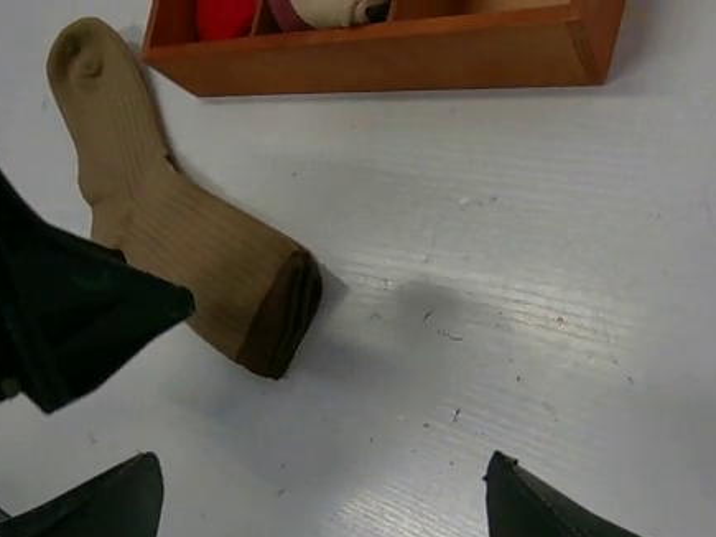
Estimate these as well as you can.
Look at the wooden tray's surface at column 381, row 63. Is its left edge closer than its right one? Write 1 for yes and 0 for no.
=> 0
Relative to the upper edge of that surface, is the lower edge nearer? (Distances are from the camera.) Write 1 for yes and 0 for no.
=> 0
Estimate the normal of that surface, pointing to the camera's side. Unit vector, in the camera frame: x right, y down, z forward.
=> [-0.25, 0.95, -0.17]
